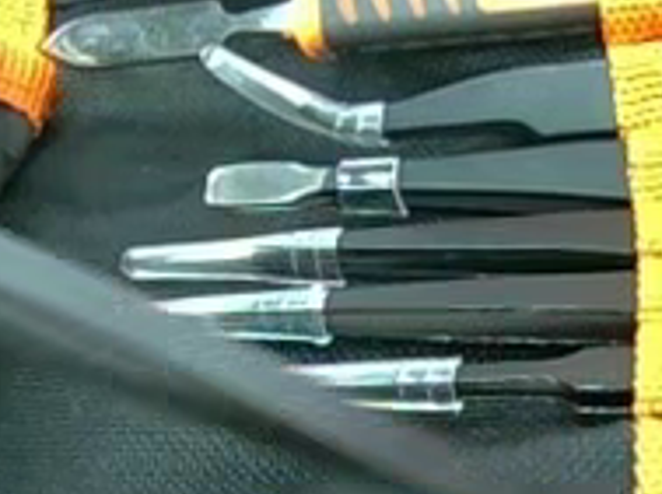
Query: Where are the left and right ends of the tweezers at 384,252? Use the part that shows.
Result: 120,267 and 633,237
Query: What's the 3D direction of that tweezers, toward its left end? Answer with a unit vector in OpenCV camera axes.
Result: [-0.96, 0.08, 0.28]
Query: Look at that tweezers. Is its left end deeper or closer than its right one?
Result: Deeper
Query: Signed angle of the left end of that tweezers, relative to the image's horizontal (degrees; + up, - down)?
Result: -3
